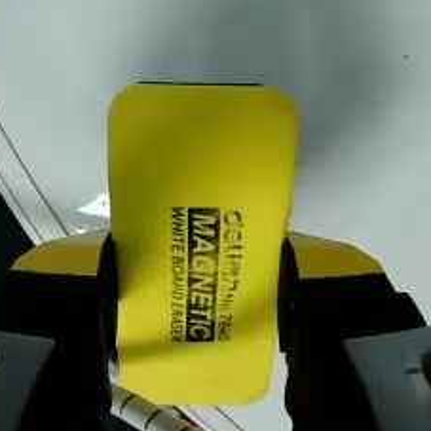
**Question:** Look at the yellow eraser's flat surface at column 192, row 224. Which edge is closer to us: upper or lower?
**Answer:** the upper edge

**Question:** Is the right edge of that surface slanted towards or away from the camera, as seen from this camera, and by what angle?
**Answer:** 1 degree away from the camera

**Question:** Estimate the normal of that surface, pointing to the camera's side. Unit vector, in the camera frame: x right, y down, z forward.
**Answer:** x=0.08, y=0.28, z=-0.96

